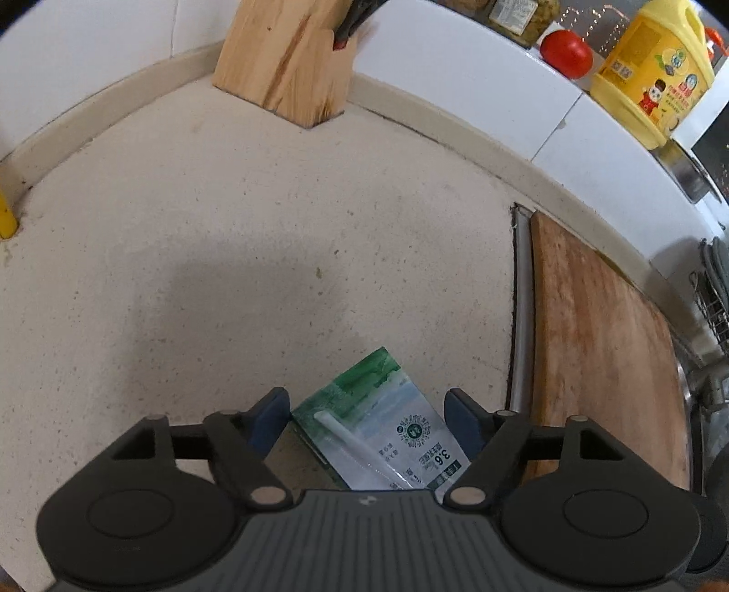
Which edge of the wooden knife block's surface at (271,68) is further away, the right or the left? The left edge
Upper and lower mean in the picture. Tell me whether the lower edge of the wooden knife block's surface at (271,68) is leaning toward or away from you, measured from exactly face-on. Away from me
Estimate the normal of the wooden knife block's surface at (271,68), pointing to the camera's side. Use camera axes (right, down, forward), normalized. [-0.48, 0.63, -0.61]
